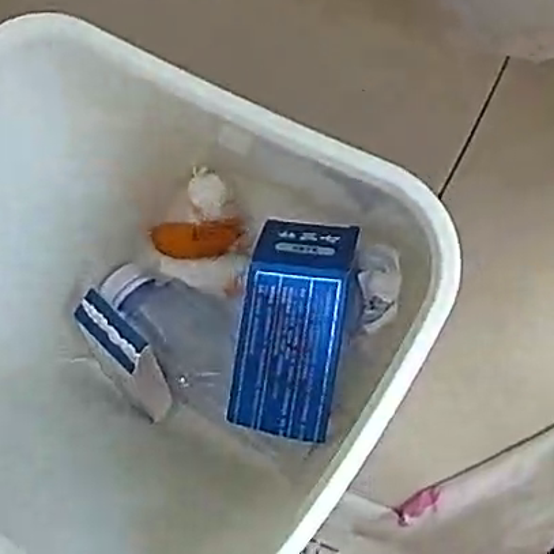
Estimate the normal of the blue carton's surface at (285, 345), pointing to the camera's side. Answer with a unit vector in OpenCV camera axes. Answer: x=-0.26, y=0.19, z=-0.94
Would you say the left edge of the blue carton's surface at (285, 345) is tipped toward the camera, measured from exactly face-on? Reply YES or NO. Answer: NO
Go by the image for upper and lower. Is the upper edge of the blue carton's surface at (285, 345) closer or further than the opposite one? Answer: closer
